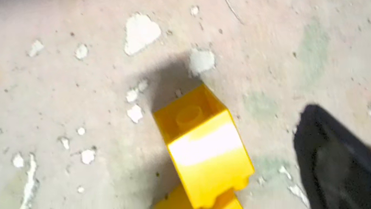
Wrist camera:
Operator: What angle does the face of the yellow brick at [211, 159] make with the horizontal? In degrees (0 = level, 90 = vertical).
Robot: 2 degrees.
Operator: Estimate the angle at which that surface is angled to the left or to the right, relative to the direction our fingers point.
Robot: Right by 10 degrees.
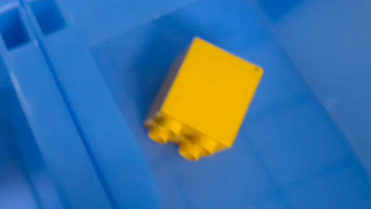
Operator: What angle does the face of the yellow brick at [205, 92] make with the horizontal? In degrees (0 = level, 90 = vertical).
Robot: 5 degrees.
